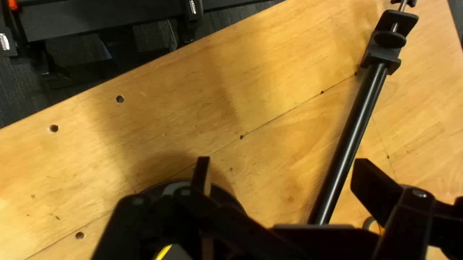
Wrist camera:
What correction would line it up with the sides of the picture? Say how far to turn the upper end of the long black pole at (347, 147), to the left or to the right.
turn it 21° left
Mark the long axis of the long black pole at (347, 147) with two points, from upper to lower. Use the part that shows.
(380, 62) and (315, 227)
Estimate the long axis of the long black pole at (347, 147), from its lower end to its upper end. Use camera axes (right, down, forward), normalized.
[0.37, -0.93, 0.02]
